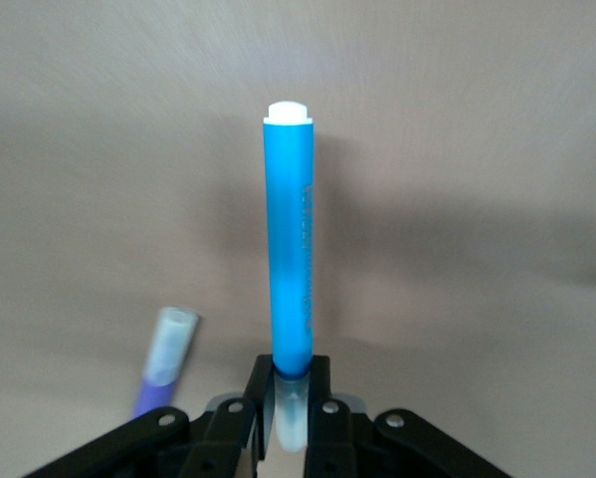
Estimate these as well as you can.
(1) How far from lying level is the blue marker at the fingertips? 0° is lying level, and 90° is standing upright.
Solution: 6°
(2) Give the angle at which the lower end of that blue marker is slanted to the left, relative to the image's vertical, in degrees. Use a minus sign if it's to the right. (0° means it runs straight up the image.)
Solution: -1
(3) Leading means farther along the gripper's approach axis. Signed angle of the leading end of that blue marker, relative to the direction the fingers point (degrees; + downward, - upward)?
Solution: 76
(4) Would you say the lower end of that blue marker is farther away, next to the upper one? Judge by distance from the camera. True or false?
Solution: true
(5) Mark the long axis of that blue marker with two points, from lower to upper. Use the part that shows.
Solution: (292, 379) and (286, 102)
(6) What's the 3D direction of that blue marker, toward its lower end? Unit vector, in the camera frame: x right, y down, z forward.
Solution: x=0.01, y=0.93, z=0.36
